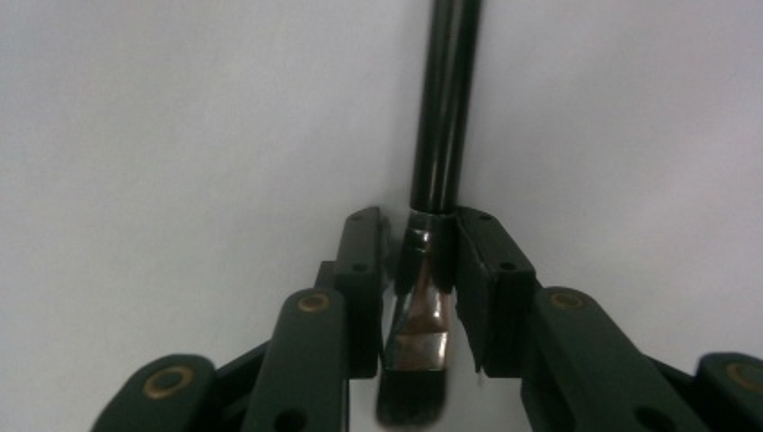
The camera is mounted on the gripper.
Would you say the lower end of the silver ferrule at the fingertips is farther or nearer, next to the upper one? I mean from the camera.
Farther.
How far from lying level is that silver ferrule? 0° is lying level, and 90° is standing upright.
1 degree.
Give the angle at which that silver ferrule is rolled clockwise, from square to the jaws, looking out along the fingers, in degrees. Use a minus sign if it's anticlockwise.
5
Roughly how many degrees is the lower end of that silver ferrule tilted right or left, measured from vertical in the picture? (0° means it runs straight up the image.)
6 degrees left.
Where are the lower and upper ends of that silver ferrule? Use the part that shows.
(413, 374) and (432, 212)
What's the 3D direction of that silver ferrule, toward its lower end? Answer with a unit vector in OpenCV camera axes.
(-0.09, 0.98, 0.19)
